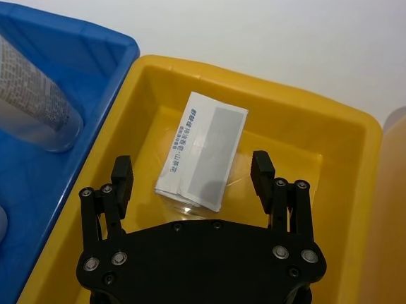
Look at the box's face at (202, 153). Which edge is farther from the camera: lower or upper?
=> Upper.
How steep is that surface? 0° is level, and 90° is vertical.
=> 5°.
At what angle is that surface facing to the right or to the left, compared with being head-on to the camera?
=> Right by 4°.
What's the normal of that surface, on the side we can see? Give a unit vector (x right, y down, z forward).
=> [0.07, -0.24, -0.97]
